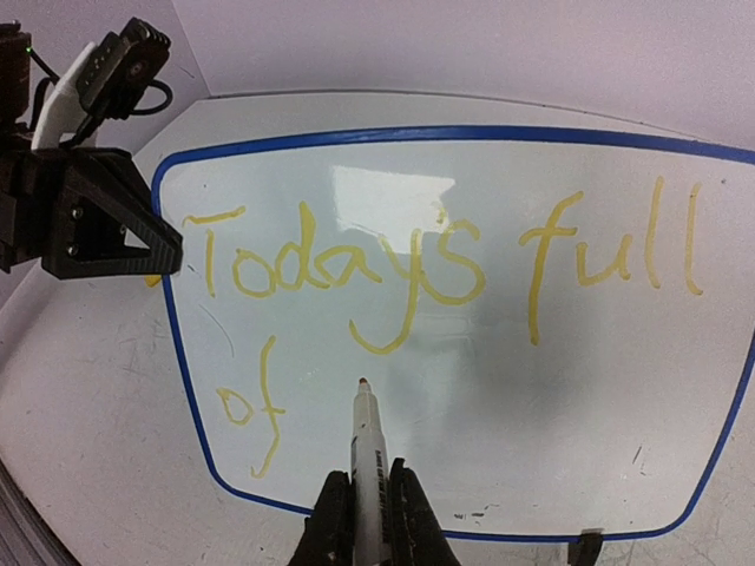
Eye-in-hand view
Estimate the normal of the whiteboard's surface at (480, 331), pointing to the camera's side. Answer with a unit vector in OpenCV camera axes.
x=-0.24, y=0.29, z=-0.93

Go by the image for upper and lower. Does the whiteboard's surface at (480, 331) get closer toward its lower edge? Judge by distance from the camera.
No.

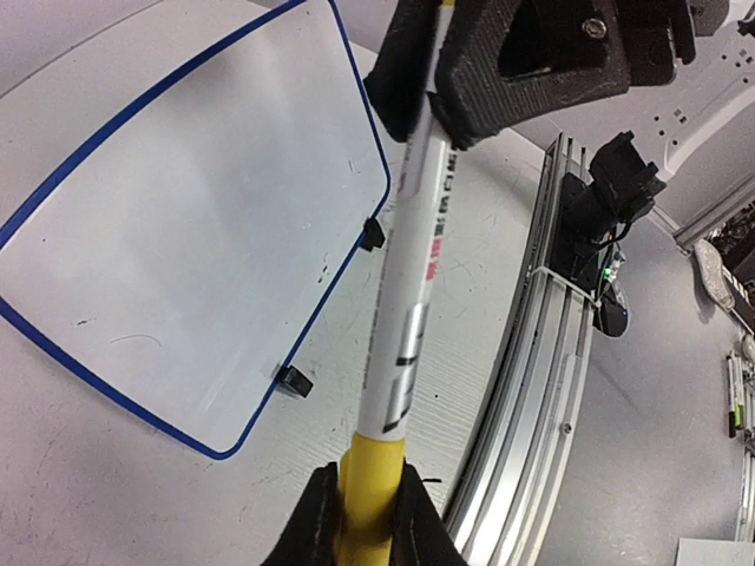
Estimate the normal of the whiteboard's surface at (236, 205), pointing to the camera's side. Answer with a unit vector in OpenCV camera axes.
x=0.89, y=0.17, z=-0.43

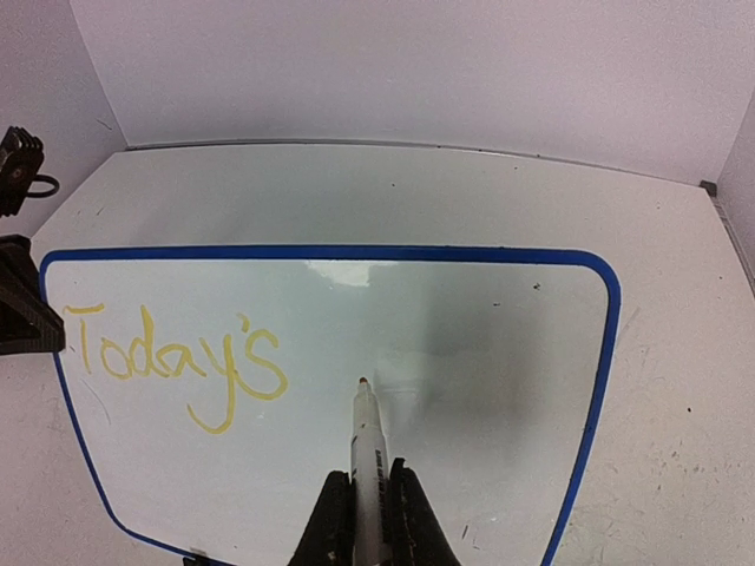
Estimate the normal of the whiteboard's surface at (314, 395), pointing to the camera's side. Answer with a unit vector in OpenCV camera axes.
x=-0.09, y=0.23, z=-0.97

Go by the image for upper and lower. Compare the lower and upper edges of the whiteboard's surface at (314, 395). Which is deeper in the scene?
The lower edge.

